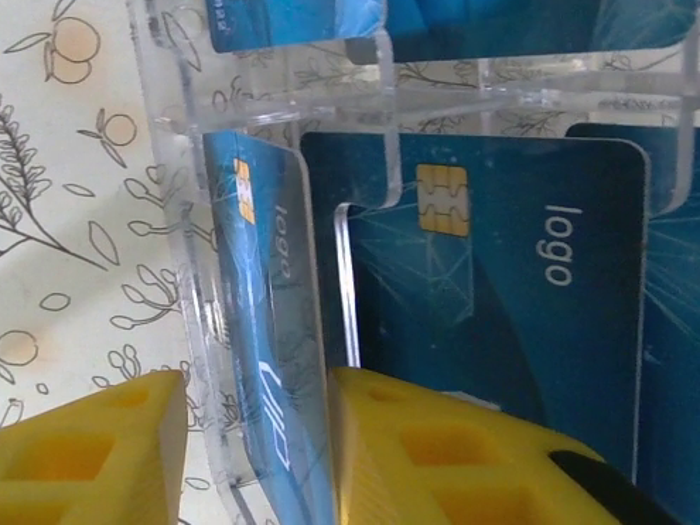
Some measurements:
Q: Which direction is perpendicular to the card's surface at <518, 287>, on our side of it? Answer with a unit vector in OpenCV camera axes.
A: x=-0.58, y=0.33, z=-0.74
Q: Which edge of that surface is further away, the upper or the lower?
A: The lower edge.
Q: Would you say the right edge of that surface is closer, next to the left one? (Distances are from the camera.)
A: Yep.
